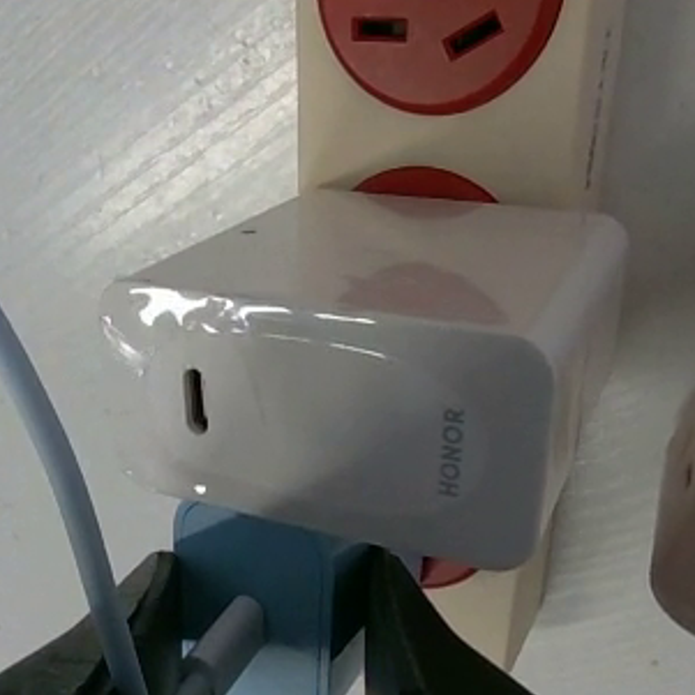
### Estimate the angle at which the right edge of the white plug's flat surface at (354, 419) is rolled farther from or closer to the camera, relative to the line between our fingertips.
24 degrees closer to the camera.

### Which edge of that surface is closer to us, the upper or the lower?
The upper edge.

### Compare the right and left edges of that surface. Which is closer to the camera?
The right edge.

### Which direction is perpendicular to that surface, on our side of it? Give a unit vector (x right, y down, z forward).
[-0.38, 0.27, -0.88]

